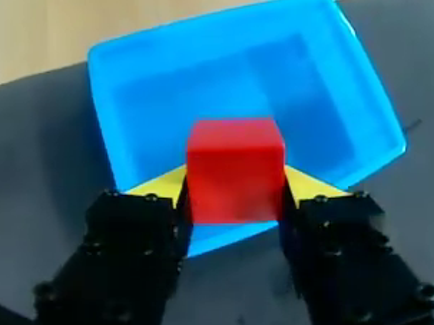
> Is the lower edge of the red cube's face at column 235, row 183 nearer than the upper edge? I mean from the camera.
No.
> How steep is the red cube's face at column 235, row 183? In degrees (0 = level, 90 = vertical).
32°.
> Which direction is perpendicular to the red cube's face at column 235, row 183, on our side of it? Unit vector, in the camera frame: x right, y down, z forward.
x=-0.02, y=0.42, z=-0.91
